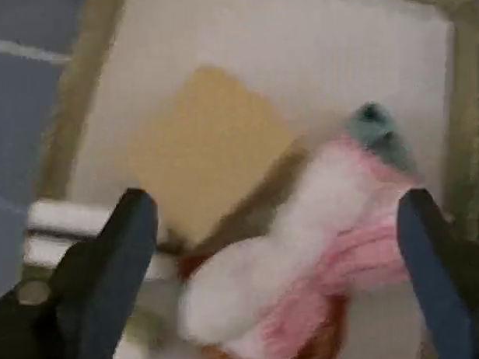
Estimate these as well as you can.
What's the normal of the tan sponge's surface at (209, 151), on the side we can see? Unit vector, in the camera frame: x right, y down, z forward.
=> (-0.27, -0.09, -0.96)
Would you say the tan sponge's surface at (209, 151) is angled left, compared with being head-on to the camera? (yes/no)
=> yes
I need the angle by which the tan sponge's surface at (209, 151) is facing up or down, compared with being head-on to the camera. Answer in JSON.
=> {"direction": "up", "degrees": 9}
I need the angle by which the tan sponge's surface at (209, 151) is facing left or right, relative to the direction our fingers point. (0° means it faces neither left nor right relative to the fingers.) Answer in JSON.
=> {"direction": "left", "degrees": 14}
